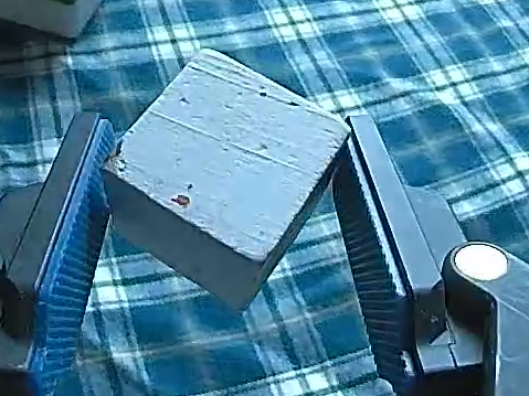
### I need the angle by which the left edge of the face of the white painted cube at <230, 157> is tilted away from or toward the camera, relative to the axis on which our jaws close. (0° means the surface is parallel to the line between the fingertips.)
Toward by 2°.

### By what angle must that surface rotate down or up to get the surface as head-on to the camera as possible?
Turn it down by 26°.

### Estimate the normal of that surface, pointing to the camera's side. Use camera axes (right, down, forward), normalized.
x=0.10, y=-0.38, z=-0.92

